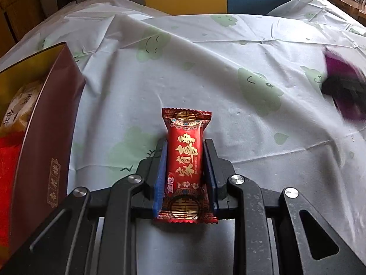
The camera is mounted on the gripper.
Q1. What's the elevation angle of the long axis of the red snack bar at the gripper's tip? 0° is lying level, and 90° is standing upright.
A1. 4 deg

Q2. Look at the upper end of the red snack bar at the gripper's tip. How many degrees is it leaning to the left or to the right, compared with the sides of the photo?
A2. 0 deg

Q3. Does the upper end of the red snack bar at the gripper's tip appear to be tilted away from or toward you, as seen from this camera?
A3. away

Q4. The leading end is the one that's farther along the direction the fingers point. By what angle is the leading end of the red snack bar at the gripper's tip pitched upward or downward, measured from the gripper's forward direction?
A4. up by 35 deg

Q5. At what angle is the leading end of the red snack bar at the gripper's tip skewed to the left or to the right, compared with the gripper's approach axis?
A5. 0 deg

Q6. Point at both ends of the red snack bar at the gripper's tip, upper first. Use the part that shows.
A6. [185, 107] and [185, 224]

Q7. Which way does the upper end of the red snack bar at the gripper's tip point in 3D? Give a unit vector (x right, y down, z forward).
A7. [0.00, -0.89, 0.45]

